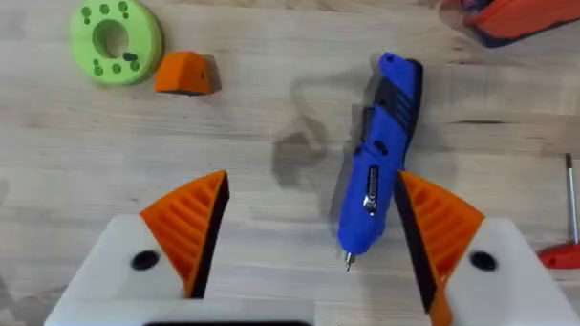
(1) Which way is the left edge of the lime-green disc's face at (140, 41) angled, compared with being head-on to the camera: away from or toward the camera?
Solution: Away
